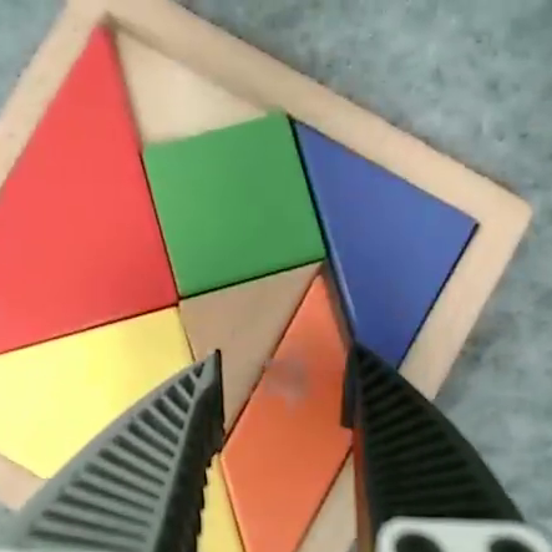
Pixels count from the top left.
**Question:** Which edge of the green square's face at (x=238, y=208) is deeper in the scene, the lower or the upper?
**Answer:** Upper.

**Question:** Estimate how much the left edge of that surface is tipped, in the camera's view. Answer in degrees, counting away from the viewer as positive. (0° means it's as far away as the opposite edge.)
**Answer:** 5

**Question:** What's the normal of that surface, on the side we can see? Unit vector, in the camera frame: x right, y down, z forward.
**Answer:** [-0.02, -0.10, -0.99]

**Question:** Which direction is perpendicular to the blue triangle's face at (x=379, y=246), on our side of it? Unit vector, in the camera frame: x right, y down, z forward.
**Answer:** [-0.03, -0.11, -0.99]

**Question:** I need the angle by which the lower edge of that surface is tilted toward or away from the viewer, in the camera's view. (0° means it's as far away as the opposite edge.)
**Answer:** 9° toward.

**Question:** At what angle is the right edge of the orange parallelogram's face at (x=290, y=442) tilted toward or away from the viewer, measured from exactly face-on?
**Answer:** 1° toward.

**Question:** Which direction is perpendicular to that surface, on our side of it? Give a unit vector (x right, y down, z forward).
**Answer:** [-0.05, -0.11, -0.99]

